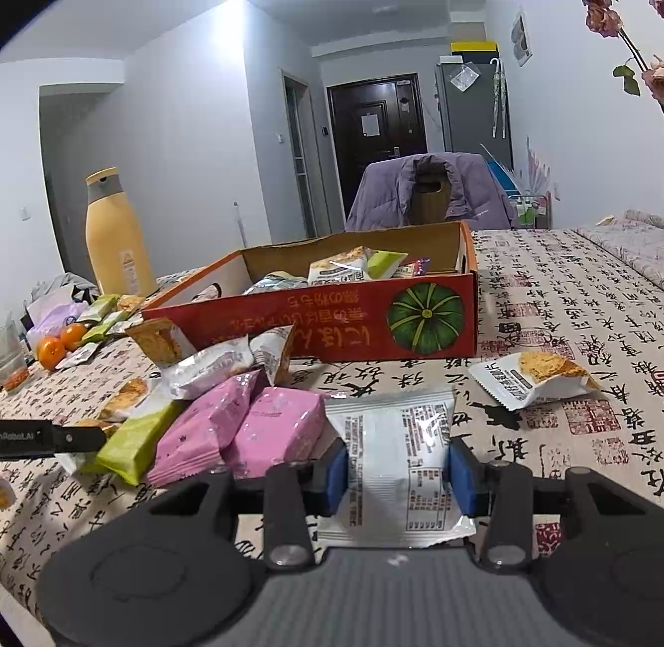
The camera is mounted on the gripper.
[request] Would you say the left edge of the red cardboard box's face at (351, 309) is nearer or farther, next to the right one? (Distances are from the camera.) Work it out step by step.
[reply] Normal (right, down, forward): (-0.26, 0.47, -0.84)
Result: Farther.
